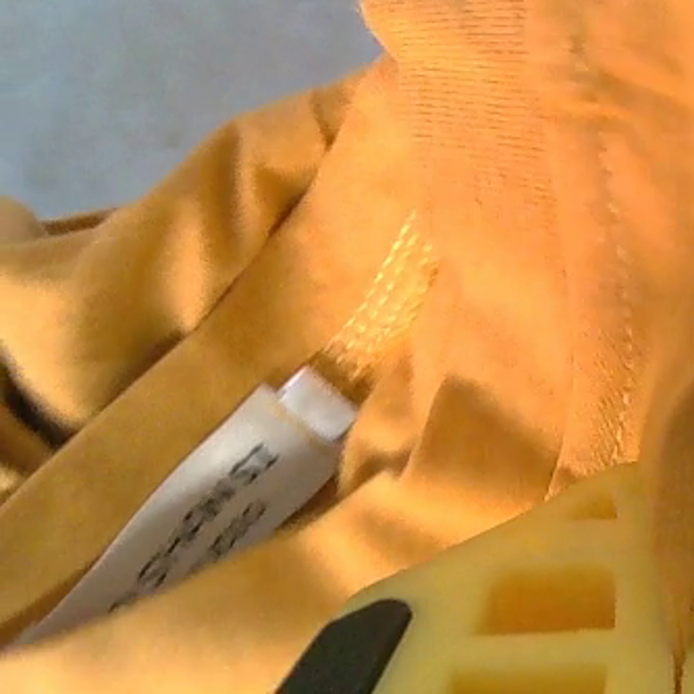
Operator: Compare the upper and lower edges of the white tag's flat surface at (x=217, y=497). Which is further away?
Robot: The lower edge
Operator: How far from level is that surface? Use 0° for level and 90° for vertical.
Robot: 56°
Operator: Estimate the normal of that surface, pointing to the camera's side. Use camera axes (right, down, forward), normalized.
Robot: (0.07, 0.28, -0.96)
